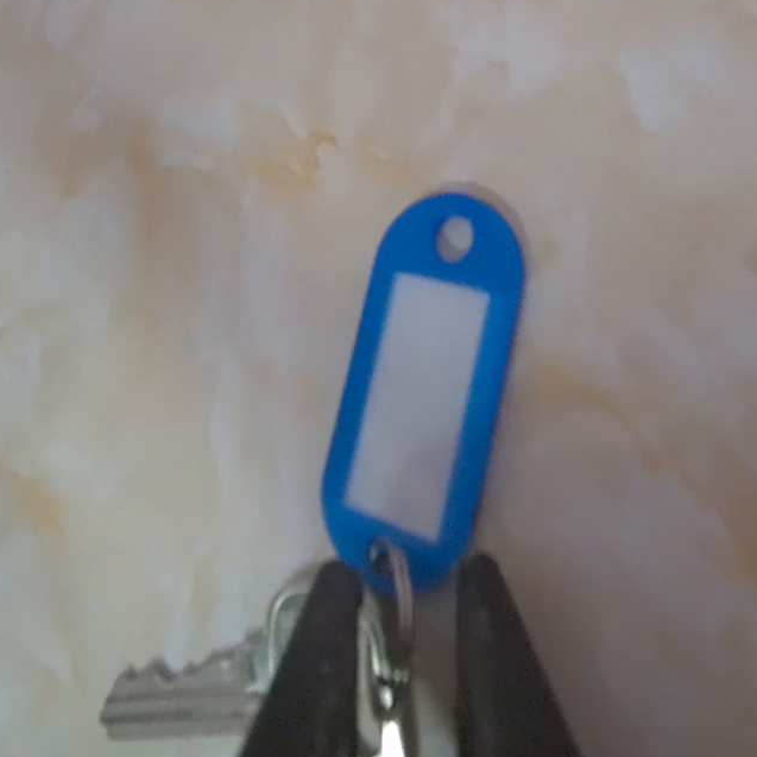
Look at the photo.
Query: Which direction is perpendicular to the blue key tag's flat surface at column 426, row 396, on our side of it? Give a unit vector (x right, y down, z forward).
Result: x=-0.49, y=-0.08, z=-0.87
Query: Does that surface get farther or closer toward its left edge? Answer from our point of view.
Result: Farther
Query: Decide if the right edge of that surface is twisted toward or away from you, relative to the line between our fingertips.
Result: Toward
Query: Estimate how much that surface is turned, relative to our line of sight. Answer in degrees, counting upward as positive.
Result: 4
